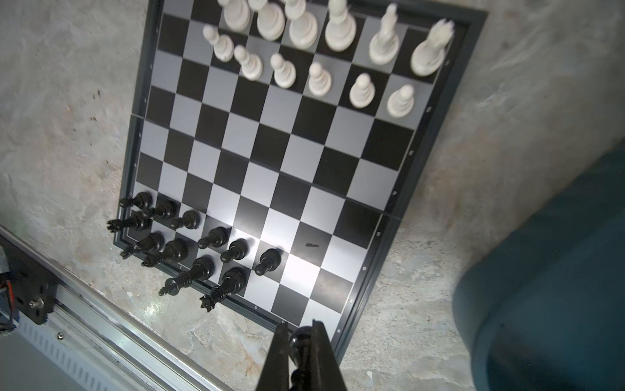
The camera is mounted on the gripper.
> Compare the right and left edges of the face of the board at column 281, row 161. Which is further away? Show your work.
Normal (right, down, forward): [-0.21, 0.07, -0.98]
Result: left
